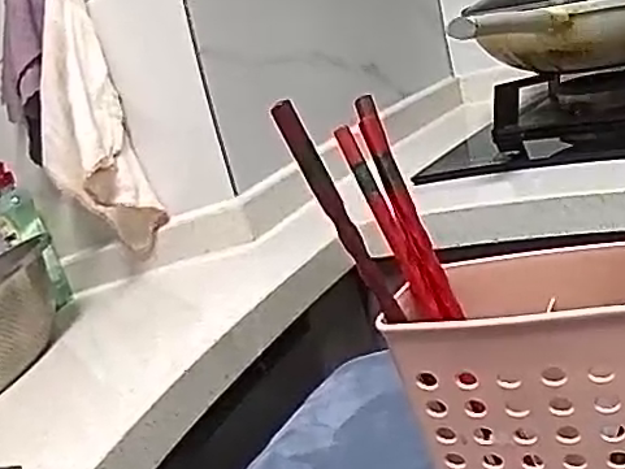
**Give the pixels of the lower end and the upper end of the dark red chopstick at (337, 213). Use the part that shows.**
(400, 324) and (278, 103)

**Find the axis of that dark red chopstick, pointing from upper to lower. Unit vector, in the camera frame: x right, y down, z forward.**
x=0.52, y=0.85, z=0.08

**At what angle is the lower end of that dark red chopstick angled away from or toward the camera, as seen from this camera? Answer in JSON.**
{"direction": "away", "degrees": 4}

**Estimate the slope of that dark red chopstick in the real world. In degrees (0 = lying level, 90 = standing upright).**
75°.

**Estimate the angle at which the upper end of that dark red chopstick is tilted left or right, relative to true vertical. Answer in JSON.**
{"direction": "left", "degrees": 11}

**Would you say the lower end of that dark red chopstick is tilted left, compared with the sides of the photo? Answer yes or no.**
No.

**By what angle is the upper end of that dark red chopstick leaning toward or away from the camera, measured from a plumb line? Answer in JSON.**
{"direction": "away", "degrees": 10}

